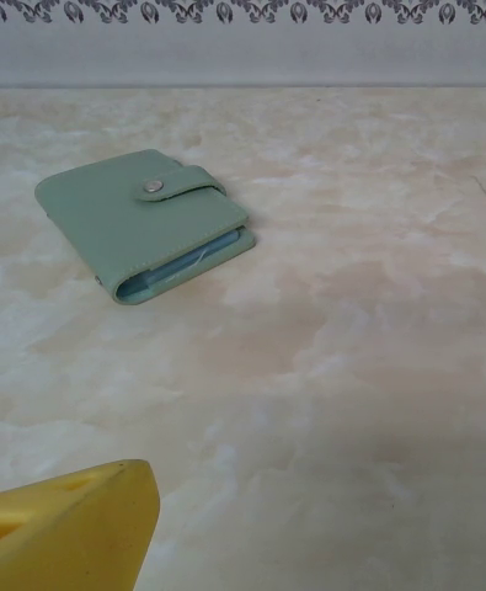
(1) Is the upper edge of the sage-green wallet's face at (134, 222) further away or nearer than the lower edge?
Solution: further away
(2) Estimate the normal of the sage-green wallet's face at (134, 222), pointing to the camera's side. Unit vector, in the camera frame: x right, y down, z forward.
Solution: (-0.20, -0.69, -0.70)
